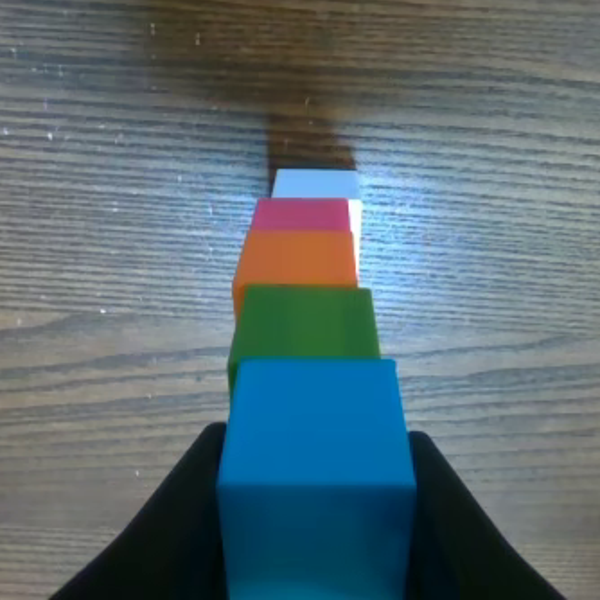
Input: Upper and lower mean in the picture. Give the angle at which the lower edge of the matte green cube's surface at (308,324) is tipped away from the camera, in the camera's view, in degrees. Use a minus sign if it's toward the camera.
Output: -51
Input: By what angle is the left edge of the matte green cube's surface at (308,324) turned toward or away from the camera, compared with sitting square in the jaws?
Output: 2° away.
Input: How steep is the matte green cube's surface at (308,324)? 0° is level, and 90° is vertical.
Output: 84°.
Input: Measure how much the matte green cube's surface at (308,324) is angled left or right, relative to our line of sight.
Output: 2° left.
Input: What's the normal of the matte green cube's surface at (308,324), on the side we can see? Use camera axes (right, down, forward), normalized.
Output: [-0.03, -0.80, -0.60]
